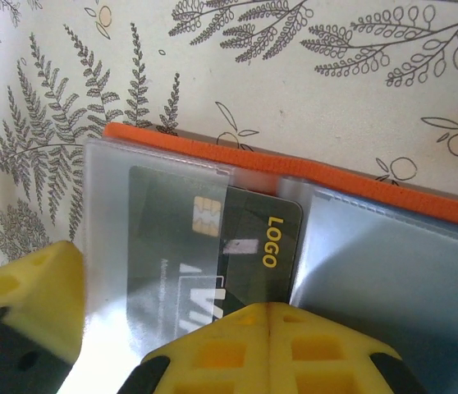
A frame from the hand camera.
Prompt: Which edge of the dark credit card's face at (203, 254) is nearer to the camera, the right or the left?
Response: The right edge.

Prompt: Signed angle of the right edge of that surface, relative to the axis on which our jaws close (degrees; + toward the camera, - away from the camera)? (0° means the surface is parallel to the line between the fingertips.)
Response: 21

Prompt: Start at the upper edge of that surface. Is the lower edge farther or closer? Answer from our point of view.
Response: Farther.

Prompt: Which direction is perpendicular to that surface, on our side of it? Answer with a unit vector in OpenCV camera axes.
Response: x=-0.45, y=0.25, z=-0.86

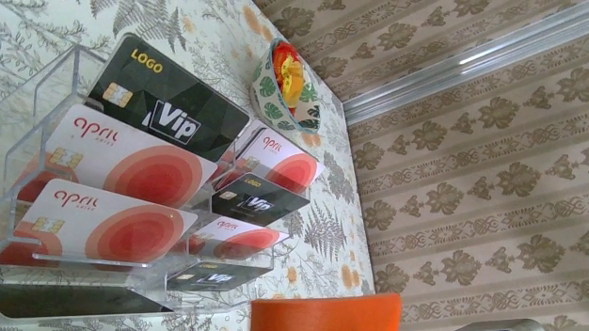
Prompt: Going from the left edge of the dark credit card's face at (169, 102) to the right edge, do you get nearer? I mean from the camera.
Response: No.

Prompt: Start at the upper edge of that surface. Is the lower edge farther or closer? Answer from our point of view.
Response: Farther.

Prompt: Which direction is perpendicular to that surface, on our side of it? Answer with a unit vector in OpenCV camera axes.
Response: x=0.58, y=0.58, z=-0.57

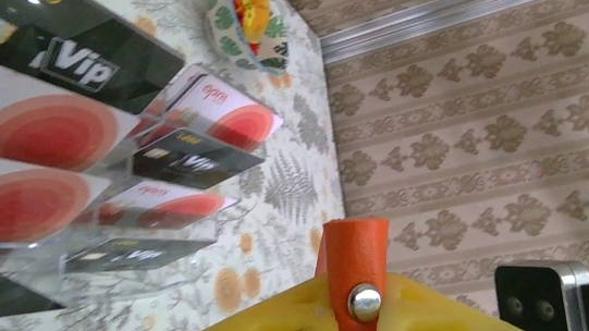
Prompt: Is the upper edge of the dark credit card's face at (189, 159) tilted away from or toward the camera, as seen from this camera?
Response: Toward the camera.

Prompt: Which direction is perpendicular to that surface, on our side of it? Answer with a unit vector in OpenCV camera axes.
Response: x=0.33, y=0.88, z=-0.35

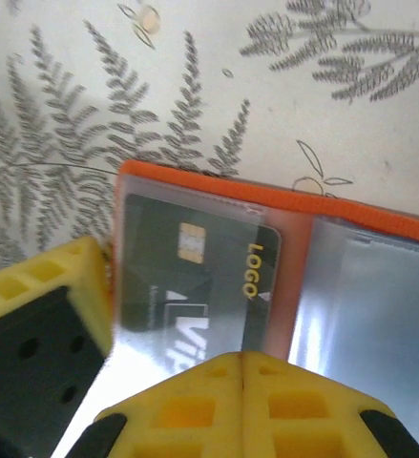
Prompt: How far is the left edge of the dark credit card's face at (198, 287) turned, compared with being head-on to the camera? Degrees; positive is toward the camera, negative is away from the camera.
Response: -37

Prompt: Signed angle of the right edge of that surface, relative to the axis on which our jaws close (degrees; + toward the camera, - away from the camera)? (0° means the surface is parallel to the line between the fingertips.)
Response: 29

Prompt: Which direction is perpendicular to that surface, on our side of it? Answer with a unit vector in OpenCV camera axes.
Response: x=-0.55, y=0.17, z=-0.82

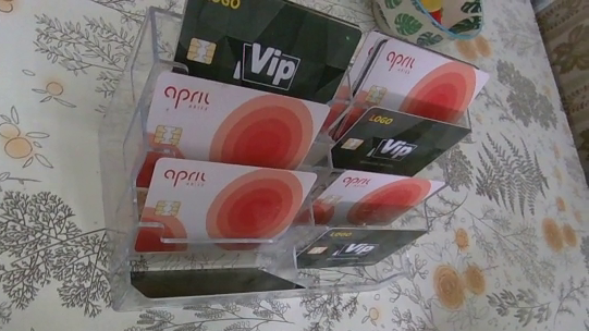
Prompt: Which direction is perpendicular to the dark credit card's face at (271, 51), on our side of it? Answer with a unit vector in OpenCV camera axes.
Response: x=0.47, y=0.53, z=-0.71

